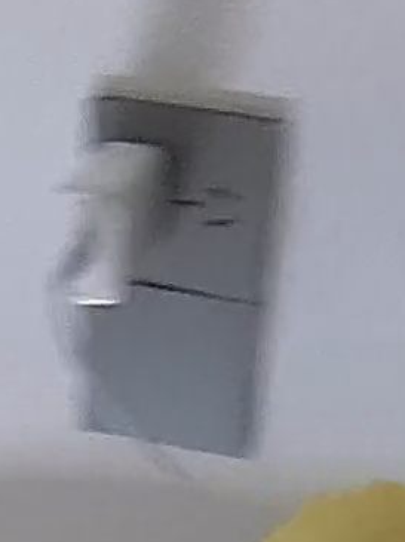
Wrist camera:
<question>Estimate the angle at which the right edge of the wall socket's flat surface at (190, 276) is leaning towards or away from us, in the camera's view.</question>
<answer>19° towards us</answer>
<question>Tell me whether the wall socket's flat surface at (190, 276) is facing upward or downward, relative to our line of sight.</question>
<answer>downward</answer>
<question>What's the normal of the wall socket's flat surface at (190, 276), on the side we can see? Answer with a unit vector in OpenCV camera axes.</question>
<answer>(-0.29, 0.32, -0.90)</answer>
